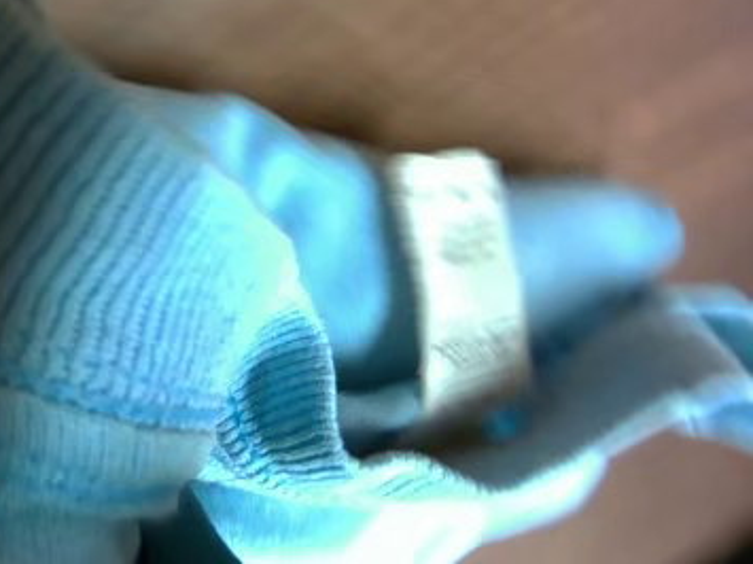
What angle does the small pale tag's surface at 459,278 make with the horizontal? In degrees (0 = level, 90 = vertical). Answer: 20 degrees
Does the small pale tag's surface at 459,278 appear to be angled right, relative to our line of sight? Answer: Yes
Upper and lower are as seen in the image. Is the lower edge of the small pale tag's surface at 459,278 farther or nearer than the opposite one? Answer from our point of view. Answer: Farther
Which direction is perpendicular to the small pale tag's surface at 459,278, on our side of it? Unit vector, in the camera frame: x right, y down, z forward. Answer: [0.70, 0.27, -0.66]
